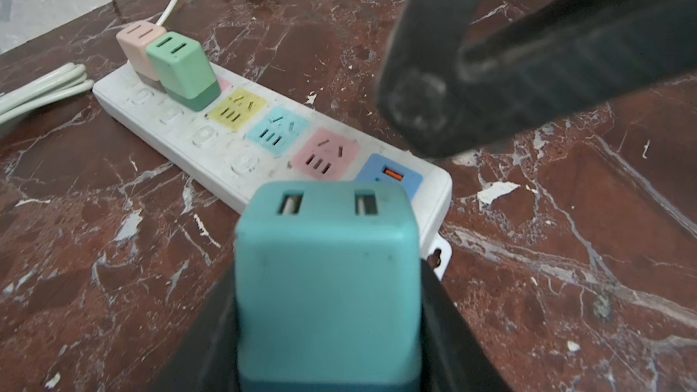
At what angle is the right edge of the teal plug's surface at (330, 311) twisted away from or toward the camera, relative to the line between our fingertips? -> Toward by 5 degrees
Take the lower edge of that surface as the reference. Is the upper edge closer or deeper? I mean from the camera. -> Closer
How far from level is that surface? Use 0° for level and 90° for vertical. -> 53 degrees
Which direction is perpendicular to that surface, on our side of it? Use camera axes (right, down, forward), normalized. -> (-0.04, 0.34, -0.94)
